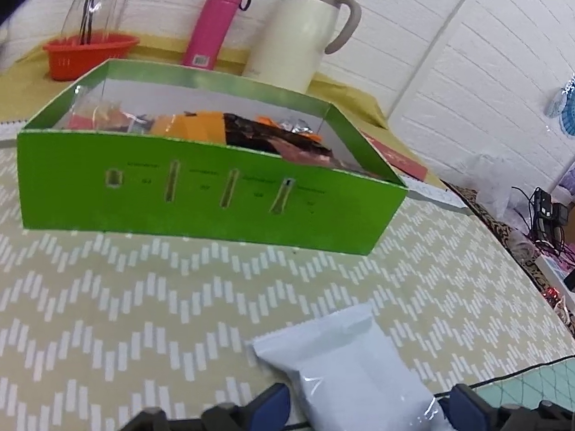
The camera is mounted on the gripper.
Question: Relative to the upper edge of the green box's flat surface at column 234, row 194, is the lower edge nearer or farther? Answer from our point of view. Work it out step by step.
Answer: Normal (right, down, forward): [0.18, 0.60, -0.78]
Result: farther

